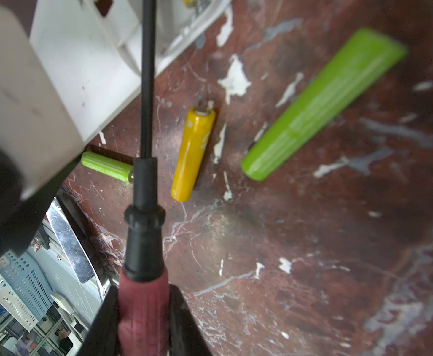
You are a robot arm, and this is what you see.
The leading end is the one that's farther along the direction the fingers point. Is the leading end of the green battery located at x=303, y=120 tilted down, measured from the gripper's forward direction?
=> Yes.
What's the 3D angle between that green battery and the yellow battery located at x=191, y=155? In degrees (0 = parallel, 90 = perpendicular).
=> 15 deg.
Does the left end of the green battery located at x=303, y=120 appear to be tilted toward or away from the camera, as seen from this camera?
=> Away from the camera.
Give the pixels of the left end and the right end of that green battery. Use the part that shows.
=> x=248, y=176 and x=387, y=36
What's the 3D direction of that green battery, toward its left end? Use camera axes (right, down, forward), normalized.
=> x=-0.52, y=0.63, z=0.58
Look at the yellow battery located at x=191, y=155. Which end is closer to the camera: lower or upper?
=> The upper end.
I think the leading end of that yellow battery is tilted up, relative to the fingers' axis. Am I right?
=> No.
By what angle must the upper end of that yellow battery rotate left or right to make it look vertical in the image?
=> Turn it left by 14 deg.
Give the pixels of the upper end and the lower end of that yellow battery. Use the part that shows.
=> x=203, y=106 and x=179, y=201
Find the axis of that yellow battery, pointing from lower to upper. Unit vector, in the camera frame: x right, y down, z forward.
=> x=0.28, y=-0.72, z=-0.63
